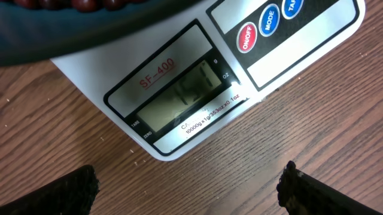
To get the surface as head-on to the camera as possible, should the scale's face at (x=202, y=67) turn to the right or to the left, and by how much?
turn it to the left by 9 degrees
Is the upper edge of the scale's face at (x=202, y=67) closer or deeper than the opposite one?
closer
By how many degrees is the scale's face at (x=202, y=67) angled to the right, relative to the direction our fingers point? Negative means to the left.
6
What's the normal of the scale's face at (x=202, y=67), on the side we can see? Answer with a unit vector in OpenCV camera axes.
[0.10, 0.39, -0.92]
